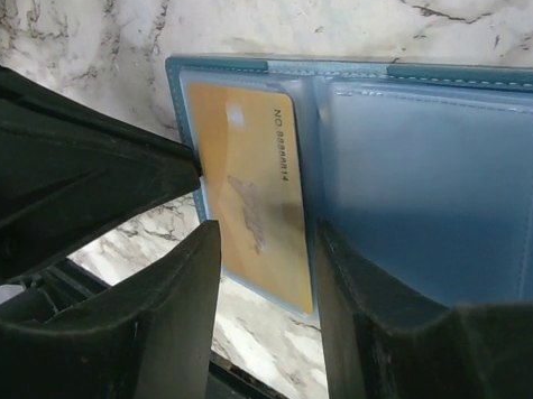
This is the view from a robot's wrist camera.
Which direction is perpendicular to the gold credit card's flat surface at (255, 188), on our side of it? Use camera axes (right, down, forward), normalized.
x=-0.68, y=0.42, z=-0.60
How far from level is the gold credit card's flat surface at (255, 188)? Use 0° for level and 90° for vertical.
2 degrees
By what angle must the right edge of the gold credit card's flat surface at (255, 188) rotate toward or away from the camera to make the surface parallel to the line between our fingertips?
turn it 41 degrees away from the camera
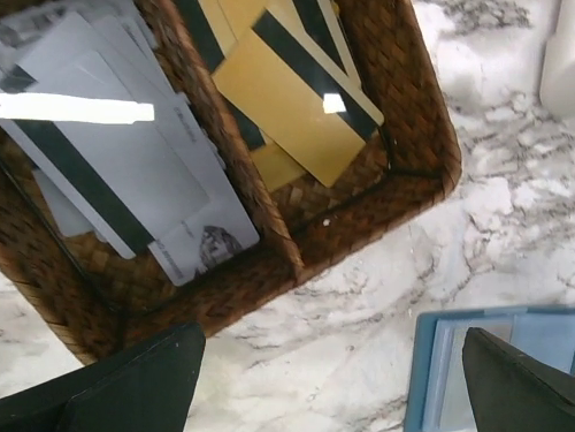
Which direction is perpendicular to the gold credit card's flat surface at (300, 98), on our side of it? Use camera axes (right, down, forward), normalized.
x=0.21, y=0.15, z=-0.97
